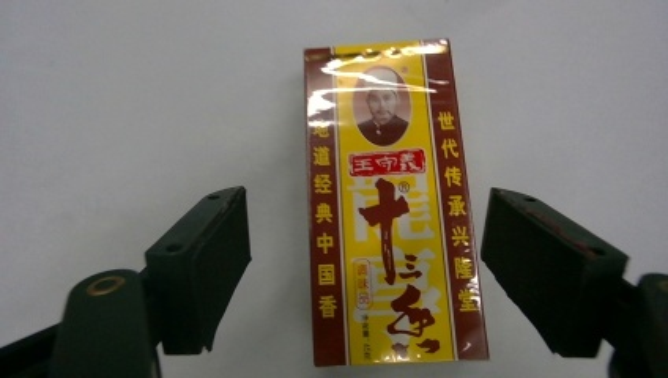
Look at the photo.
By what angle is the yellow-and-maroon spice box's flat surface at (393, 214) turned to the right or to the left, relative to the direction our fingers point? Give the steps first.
Normal (right, down, forward): [-0.07, -0.19, -0.98]
Fingers: [0.00, -0.30, 0.95]
Result: to the left by 5 deg
